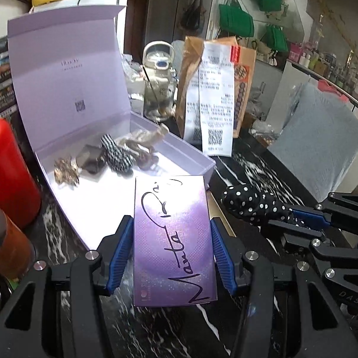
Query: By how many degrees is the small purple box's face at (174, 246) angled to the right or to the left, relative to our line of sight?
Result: 5 degrees right
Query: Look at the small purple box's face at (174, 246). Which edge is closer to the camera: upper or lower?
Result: lower
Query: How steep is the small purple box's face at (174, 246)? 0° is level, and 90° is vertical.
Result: 14 degrees
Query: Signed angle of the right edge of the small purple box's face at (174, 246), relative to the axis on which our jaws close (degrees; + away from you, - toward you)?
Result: 2
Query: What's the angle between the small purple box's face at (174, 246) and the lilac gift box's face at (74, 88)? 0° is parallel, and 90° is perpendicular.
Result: 62 degrees
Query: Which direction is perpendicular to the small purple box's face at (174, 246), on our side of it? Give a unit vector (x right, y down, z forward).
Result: [0.10, -0.49, -0.87]
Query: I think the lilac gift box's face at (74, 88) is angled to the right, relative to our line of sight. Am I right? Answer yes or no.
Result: yes
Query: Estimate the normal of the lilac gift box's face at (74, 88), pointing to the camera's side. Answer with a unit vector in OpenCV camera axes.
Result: [0.75, 0.26, -0.61]
